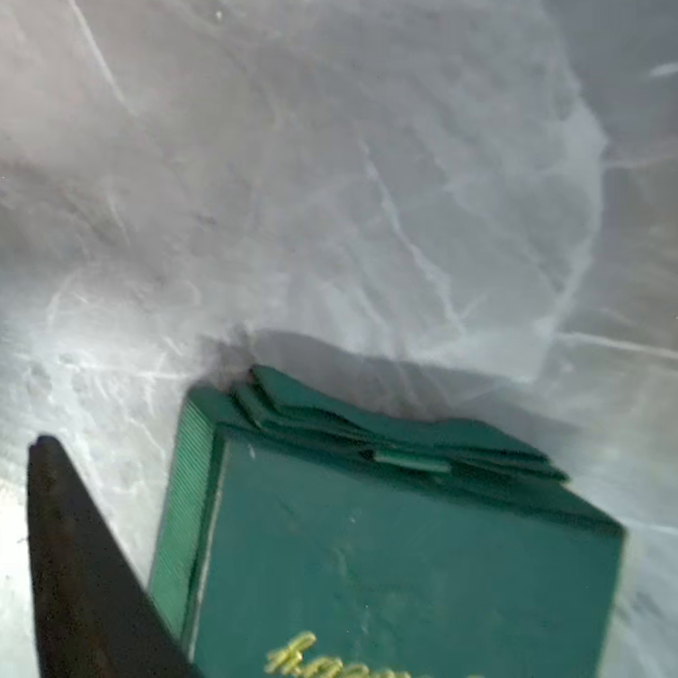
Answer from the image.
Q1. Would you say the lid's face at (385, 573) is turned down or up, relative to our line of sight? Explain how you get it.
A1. Normal (right, down, forward): (0.46, 0.30, -0.84)
Result: Down

